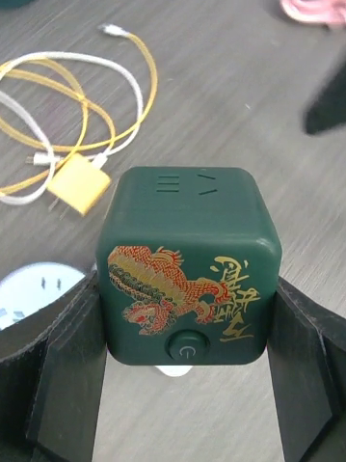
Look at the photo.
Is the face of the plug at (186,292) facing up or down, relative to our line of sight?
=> down
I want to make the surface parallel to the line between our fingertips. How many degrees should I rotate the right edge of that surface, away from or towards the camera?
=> turn it towards the camera by 2°
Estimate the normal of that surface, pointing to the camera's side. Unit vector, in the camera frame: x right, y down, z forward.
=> [-0.01, 0.46, -0.89]
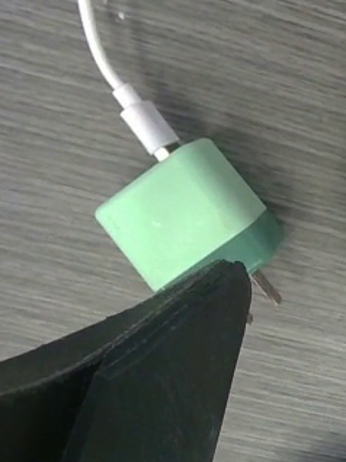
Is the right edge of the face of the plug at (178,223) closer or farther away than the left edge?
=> closer
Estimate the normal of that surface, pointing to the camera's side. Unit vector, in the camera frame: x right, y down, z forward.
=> [-0.36, 0.24, -0.90]
